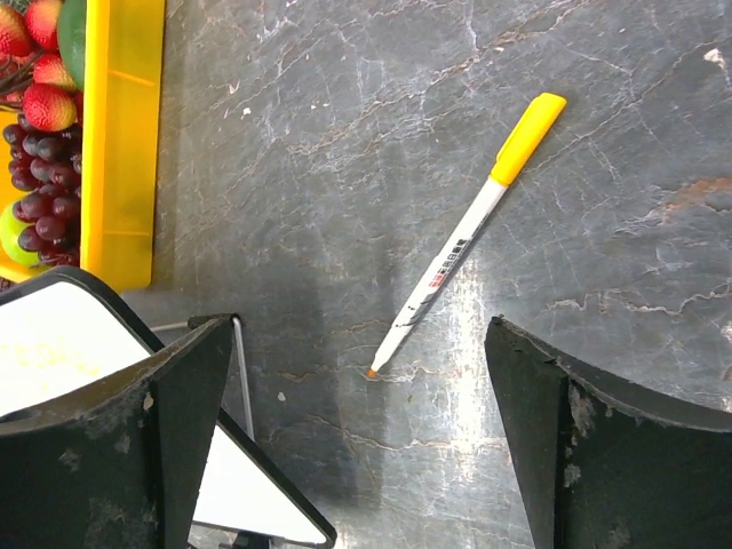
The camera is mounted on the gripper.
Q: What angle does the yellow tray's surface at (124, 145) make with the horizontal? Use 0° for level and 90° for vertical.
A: 79 deg
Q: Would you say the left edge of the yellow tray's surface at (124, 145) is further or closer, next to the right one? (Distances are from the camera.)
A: closer
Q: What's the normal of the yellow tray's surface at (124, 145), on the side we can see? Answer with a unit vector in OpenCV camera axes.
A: (0.91, 0.13, -0.40)
